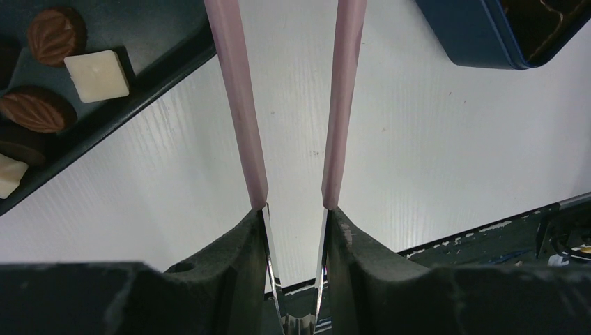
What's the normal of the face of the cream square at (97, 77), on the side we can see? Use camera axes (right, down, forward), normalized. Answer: [0.28, 0.40, -0.87]
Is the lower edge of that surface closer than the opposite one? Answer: No
